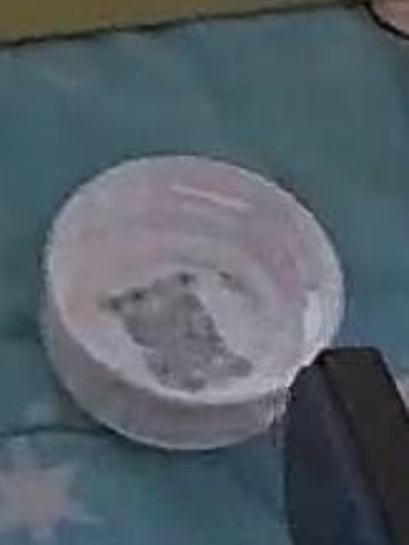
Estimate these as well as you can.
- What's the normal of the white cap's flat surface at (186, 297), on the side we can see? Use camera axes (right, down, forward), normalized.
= x=0.25, y=-0.47, z=-0.85
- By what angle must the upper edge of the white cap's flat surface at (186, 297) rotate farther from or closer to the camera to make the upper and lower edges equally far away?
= turn it 28 degrees closer to the camera
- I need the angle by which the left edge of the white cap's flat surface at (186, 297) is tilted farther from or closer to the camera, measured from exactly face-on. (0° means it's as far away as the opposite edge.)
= 16 degrees closer
